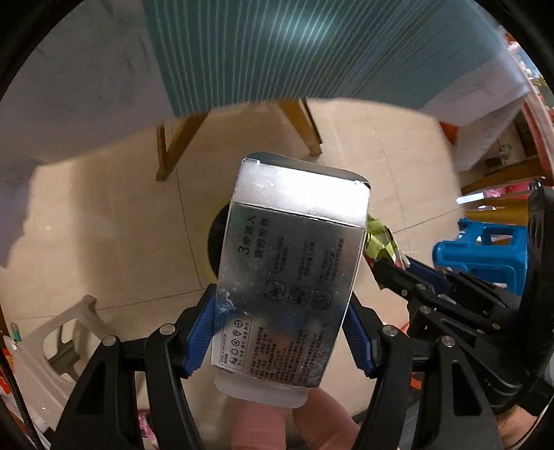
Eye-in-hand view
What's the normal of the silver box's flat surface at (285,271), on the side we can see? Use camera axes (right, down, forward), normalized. [-0.08, 0.01, -1.00]
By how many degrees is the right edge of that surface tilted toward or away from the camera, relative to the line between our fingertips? Toward by 5°
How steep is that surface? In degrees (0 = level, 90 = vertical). 16°
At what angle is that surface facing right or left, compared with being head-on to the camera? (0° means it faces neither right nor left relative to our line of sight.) Left by 2°
